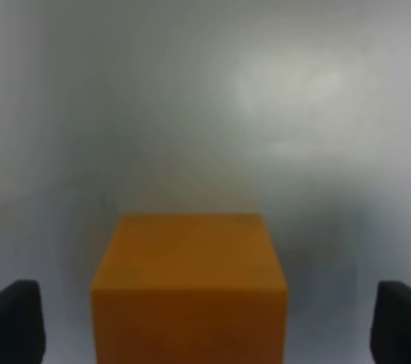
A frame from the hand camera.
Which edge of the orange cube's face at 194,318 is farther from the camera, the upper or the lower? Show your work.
Normal (right, down, forward): x=0.03, y=0.26, z=-0.97
Result: Lower.

